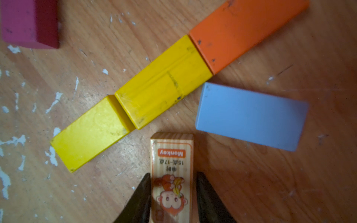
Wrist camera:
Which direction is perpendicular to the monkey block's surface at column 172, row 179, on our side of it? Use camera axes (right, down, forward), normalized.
x=-0.06, y=0.07, z=-1.00

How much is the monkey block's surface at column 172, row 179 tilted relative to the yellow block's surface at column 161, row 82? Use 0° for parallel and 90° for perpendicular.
5 degrees

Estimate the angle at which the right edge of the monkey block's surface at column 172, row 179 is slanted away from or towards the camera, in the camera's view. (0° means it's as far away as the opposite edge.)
7 degrees towards

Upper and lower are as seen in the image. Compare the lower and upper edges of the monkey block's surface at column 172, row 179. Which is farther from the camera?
lower

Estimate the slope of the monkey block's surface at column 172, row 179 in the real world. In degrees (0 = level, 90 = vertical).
3 degrees

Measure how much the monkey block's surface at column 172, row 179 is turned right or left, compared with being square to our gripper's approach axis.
5 degrees left

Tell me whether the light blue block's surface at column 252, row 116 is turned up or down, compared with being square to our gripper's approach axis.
up

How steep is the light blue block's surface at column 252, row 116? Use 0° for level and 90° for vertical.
1 degree

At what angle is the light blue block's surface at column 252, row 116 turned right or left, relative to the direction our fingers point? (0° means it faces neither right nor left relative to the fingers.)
7 degrees left

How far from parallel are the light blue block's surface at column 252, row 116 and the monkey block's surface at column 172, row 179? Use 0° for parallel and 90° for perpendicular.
3 degrees

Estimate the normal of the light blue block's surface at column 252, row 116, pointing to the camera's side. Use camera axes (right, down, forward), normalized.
x=-0.09, y=0.12, z=-0.99

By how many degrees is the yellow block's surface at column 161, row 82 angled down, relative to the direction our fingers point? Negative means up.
-19

